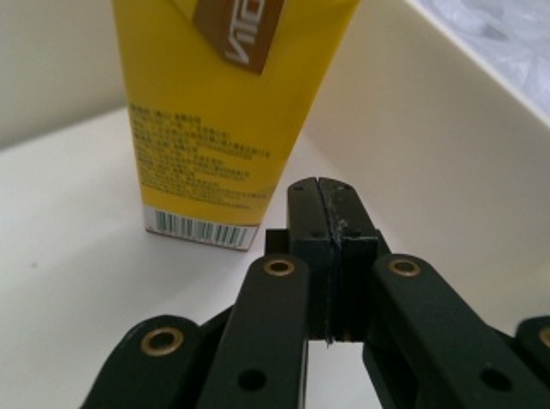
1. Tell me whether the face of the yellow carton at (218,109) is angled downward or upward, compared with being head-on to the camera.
Down.
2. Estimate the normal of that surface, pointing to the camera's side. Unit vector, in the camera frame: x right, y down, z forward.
[-0.10, 0.84, -0.53]
